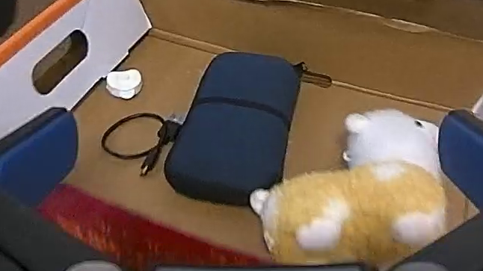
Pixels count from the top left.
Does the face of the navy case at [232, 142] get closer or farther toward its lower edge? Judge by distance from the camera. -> Closer
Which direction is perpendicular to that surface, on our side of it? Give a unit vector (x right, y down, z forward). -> [0.02, -0.64, -0.77]
